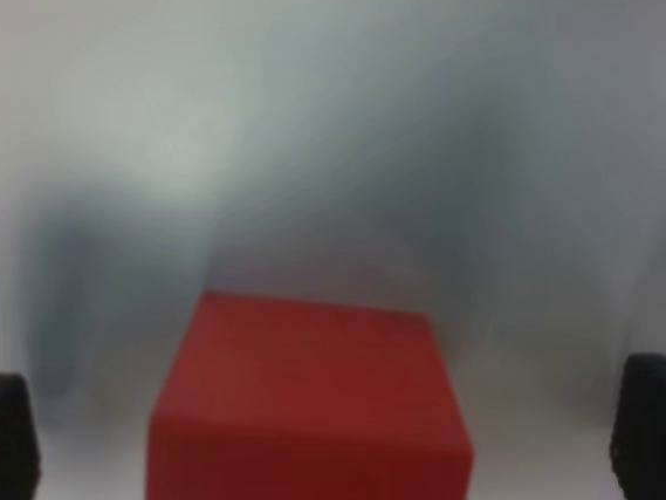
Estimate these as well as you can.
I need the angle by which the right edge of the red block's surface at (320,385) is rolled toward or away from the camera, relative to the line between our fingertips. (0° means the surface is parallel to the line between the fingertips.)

6° away

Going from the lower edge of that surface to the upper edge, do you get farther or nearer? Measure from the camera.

Farther

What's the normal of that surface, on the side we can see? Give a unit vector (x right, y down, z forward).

x=0.12, y=-0.94, z=-0.32

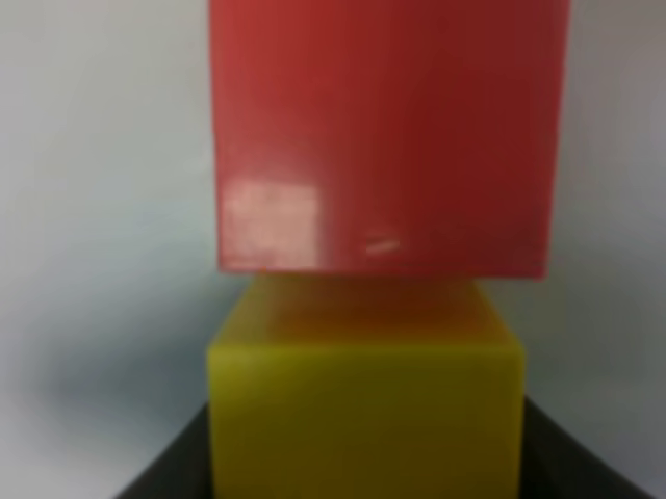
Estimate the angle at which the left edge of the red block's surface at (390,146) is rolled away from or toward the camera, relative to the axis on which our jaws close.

4° away

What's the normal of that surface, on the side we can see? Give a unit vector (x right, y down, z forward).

x=-0.07, y=0.15, z=-0.99

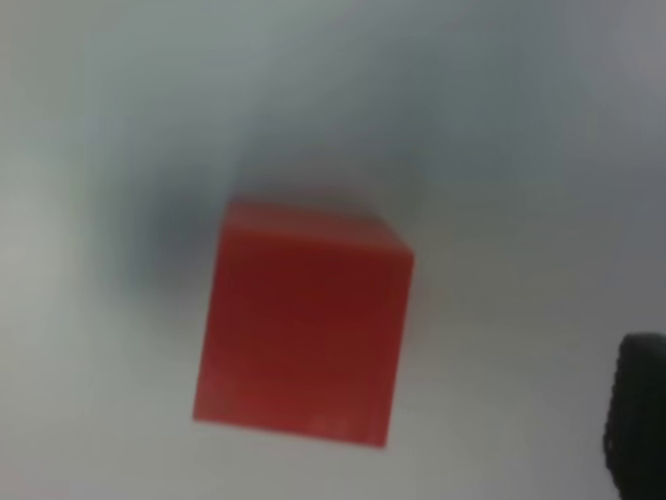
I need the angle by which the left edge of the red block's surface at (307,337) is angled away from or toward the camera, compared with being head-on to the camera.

5° toward

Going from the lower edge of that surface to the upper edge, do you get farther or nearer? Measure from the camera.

Nearer

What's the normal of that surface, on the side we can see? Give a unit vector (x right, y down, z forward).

x=0.11, y=0.14, z=-0.98

